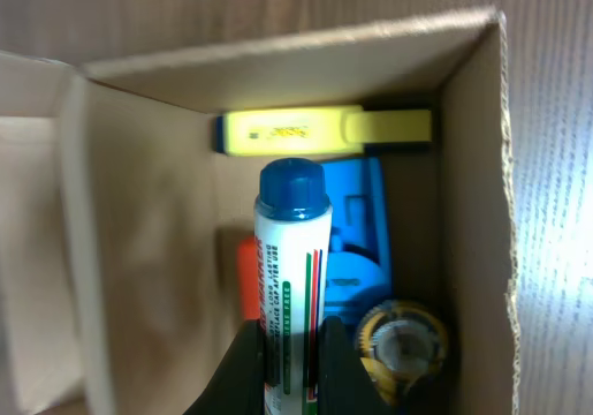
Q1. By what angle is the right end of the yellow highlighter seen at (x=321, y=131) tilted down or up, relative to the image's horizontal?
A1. 3 deg up

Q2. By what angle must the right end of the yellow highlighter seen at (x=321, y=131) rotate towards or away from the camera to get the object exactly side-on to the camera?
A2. turn it 10 deg away from the camera

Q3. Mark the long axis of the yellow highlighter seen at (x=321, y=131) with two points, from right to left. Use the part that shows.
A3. (x=431, y=125) and (x=217, y=136)

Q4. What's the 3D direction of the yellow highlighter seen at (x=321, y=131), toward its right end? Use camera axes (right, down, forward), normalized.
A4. (0.97, 0.00, -0.24)

